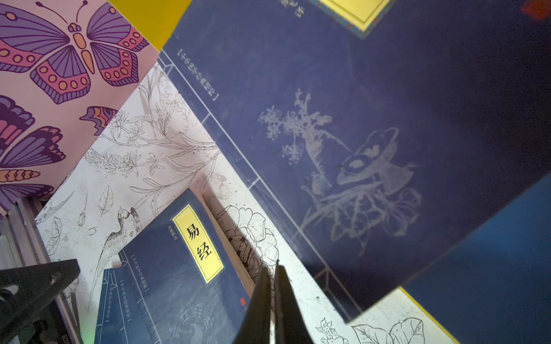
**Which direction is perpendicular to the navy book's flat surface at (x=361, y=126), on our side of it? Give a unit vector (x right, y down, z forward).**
x=-0.37, y=-0.06, z=-0.93

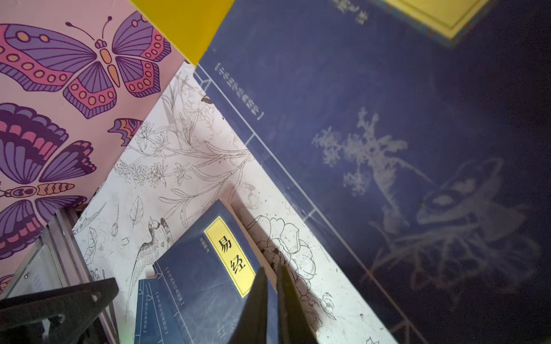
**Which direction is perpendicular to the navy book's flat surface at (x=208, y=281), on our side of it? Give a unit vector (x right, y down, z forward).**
x=-0.24, y=-0.23, z=-0.94

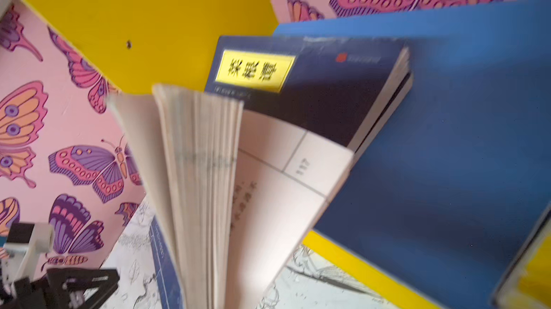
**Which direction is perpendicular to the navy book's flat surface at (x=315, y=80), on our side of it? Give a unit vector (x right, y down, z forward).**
x=-0.46, y=-0.29, z=-0.84

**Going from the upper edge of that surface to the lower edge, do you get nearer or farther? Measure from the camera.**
Nearer

